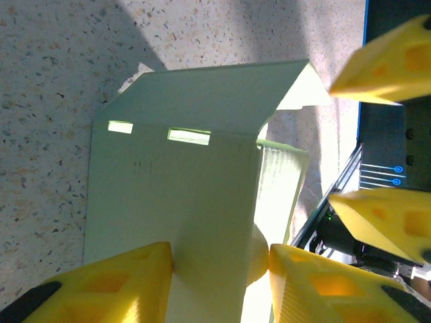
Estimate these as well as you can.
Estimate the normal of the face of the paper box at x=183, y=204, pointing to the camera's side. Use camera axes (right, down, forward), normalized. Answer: x=-0.62, y=0.05, z=-0.78
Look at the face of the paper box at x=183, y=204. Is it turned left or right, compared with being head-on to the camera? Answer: left
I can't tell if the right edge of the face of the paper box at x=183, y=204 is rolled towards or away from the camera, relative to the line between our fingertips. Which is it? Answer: towards
